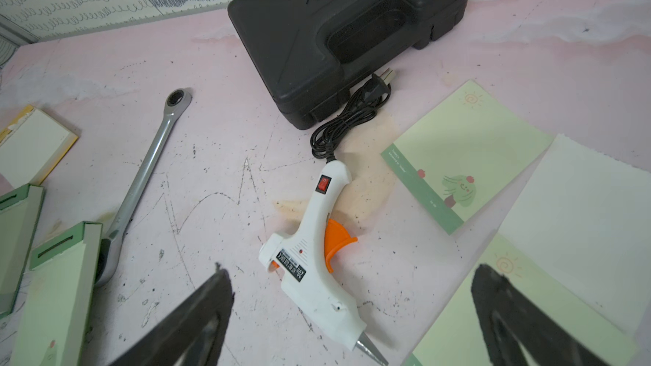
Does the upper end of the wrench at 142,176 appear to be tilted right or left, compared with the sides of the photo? right
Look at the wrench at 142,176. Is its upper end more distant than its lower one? yes
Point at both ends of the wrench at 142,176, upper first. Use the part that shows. 183,88 and 91,287
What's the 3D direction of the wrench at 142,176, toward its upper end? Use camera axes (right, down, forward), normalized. (0.16, -0.95, 0.26)
